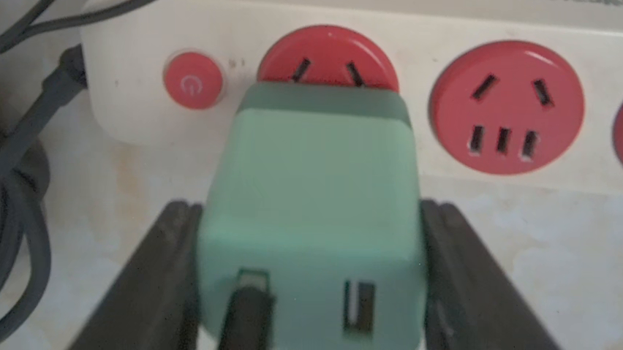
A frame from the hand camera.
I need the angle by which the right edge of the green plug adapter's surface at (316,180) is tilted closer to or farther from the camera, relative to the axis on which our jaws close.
1° closer

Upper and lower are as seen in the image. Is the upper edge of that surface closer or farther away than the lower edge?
Farther away

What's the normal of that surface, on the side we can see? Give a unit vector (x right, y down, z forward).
(0.01, -0.63, -0.78)

